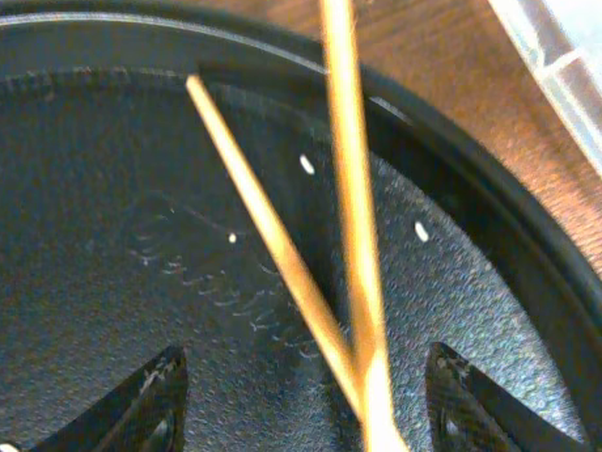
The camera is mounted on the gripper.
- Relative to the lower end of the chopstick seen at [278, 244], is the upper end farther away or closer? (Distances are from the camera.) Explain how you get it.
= Ends: upper [190, 76]; lower [369, 414]
Axis, lower to upper (right, down, forward): (-0.47, -0.87, 0.17)
Result: farther away
